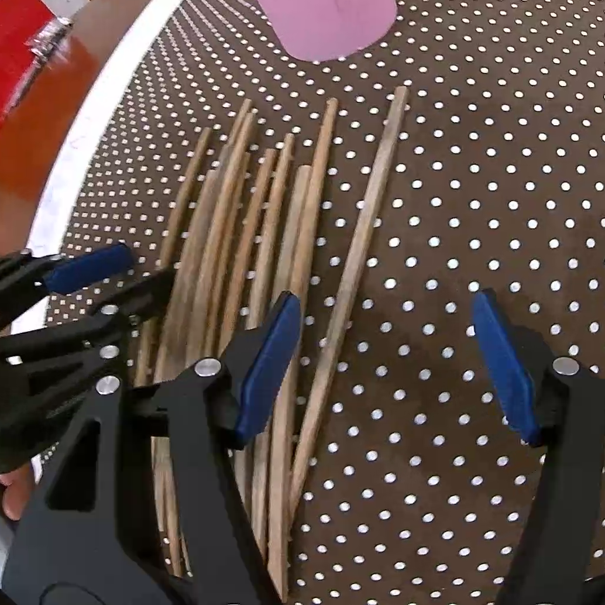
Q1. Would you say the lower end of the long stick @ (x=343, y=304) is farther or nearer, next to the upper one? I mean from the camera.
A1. nearer

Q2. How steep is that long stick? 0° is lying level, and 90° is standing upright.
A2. 1 degree

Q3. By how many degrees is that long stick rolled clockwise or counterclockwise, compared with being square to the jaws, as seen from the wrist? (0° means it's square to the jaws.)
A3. 17 degrees CW

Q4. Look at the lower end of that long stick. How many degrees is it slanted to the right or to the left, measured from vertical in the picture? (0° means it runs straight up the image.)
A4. 15 degrees left

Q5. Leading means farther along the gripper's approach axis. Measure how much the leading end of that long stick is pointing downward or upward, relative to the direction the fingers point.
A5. 52 degrees up

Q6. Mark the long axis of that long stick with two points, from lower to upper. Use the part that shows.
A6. (x=287, y=516) and (x=405, y=86)

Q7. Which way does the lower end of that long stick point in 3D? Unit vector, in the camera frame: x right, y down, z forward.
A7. (-0.29, 0.95, -0.07)

